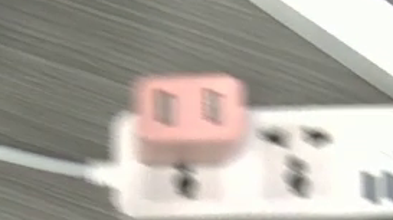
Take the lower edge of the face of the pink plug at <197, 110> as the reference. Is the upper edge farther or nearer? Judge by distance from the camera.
Farther.
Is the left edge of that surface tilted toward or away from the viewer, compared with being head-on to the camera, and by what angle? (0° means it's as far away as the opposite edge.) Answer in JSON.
{"direction": "toward", "degrees": 4}
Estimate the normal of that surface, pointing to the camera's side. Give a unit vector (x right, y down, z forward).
[0.07, -0.32, -0.95]
